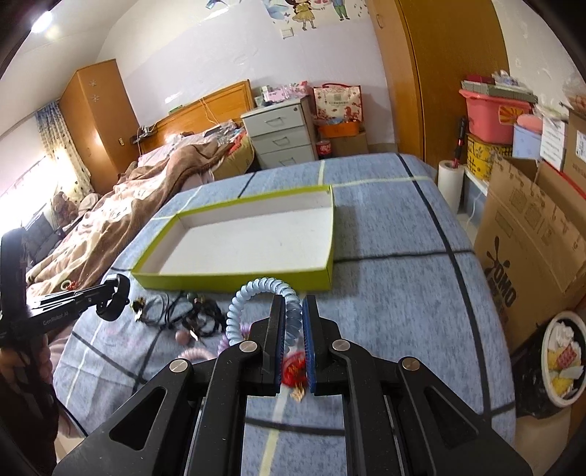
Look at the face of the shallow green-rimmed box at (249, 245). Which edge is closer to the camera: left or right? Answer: right
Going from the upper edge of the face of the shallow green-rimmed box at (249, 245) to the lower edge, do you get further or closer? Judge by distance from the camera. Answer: closer
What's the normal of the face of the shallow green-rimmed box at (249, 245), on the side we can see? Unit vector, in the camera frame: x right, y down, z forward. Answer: (-0.25, -0.75, -0.61)
